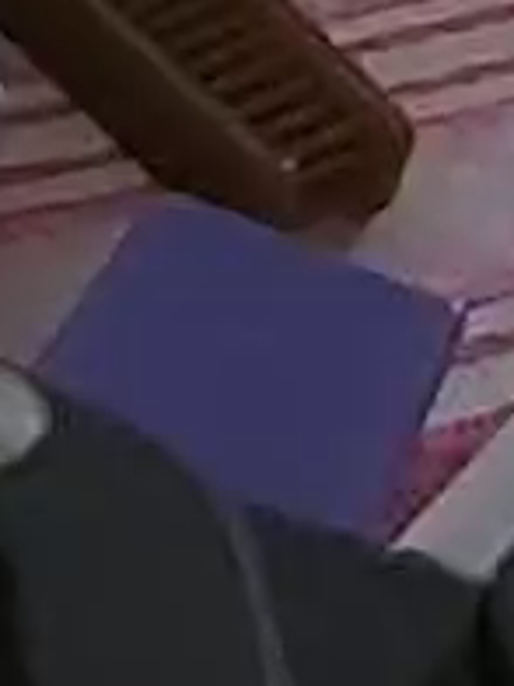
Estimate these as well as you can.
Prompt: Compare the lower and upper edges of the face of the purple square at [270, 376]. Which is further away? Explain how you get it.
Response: Normal (right, down, forward): [0.22, -0.71, -0.67]
Result: upper

